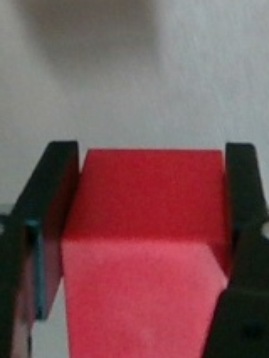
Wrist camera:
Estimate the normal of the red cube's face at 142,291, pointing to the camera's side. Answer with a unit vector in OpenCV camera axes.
x=-0.10, y=0.52, z=-0.85

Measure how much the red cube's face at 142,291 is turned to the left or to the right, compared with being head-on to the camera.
Left by 7°

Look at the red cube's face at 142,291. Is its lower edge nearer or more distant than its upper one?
More distant

